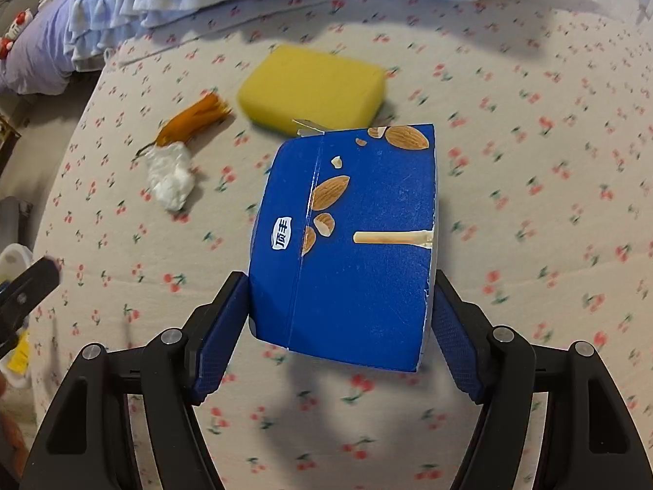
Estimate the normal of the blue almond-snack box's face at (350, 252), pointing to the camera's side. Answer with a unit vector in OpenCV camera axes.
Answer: [-0.36, -0.23, -0.90]
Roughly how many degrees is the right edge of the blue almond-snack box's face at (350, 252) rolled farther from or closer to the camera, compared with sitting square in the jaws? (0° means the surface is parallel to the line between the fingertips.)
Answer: 19 degrees closer to the camera
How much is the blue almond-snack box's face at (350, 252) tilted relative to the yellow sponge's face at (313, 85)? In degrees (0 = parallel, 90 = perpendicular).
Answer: 13 degrees
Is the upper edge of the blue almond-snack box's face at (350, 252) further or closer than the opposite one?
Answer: Further
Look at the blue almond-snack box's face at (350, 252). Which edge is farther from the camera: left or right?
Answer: The left edge
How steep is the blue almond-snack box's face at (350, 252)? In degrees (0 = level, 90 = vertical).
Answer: 12 degrees
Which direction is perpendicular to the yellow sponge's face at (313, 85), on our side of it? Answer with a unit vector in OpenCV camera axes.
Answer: [-0.15, -0.22, -0.96]
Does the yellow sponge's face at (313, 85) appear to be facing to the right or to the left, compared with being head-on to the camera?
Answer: To the left
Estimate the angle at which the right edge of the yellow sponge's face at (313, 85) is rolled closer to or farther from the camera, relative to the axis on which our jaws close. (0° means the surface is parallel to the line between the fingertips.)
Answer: 7 degrees closer to the camera
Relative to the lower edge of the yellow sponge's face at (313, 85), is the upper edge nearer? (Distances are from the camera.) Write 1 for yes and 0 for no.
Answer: 0
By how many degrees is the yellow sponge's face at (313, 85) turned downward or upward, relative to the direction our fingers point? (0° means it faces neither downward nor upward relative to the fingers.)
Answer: 36 degrees upward
